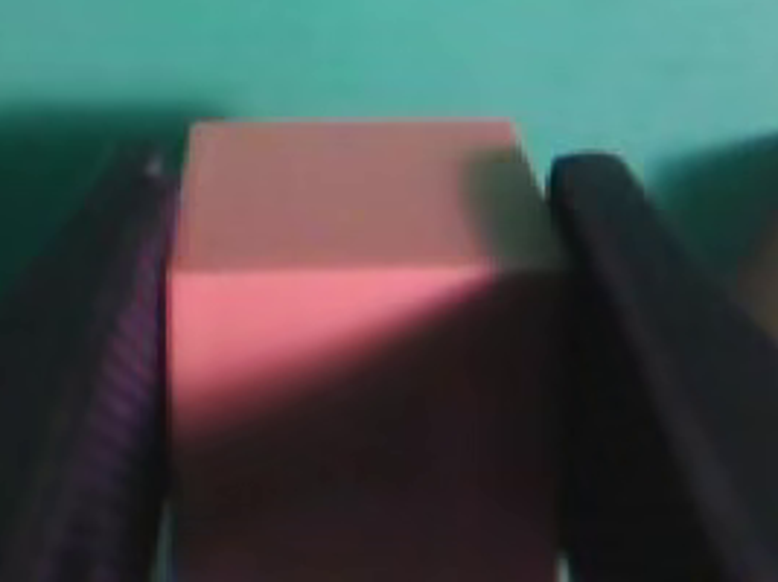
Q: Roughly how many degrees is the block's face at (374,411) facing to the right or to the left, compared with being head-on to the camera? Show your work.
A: Normal (right, down, forward): (0.07, 0.46, -0.89)
Result: right by 4 deg
